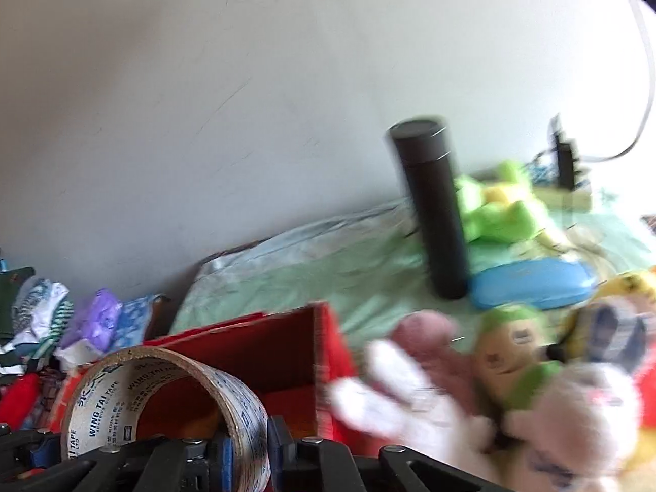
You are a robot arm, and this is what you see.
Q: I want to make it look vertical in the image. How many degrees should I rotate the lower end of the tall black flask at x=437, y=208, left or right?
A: Turn it left by 11°
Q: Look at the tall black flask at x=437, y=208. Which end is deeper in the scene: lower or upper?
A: The lower end
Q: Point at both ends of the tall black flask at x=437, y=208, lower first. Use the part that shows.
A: x=450, y=299 and x=415, y=118
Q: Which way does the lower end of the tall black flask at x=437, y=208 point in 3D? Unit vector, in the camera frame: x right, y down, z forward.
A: [0.31, 0.79, 0.53]
